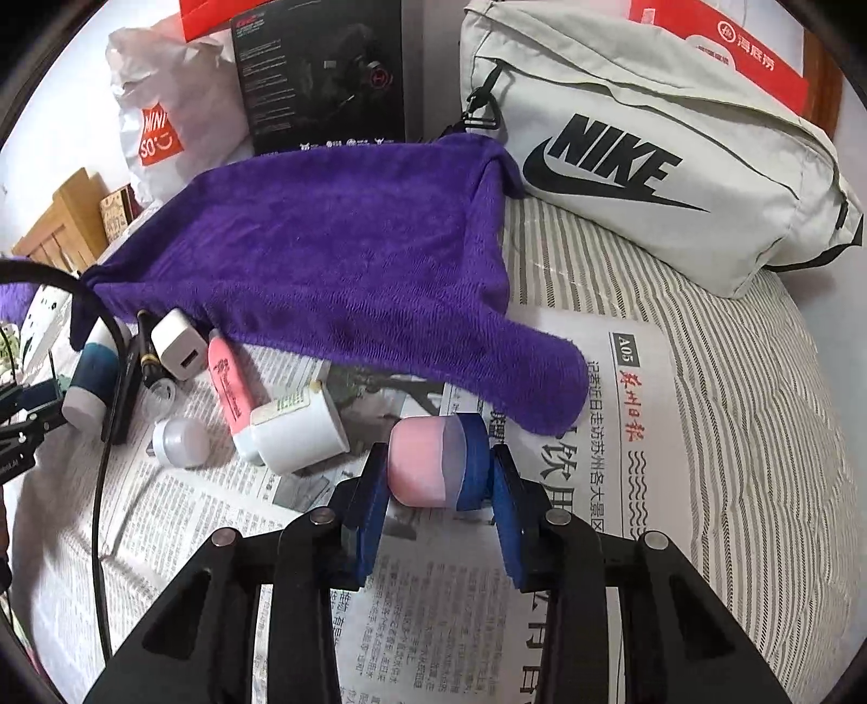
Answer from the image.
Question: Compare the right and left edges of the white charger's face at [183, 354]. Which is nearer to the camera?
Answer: left

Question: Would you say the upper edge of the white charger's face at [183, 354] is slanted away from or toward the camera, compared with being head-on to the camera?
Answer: toward

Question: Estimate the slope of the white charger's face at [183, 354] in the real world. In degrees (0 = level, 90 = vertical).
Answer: 87°

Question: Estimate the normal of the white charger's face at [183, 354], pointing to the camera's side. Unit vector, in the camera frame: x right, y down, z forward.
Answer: x=0.77, y=0.45, z=-0.44

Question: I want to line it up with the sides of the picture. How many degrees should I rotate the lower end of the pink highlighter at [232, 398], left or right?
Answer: turn it 16° left

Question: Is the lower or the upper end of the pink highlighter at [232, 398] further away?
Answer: upper

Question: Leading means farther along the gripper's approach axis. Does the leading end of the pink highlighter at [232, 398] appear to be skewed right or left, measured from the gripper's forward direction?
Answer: left

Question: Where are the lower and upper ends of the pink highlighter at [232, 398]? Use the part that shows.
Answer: [255, 467] and [215, 328]

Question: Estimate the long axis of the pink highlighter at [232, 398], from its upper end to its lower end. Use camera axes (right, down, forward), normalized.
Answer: x=0.57, y=0.66, z=-0.50

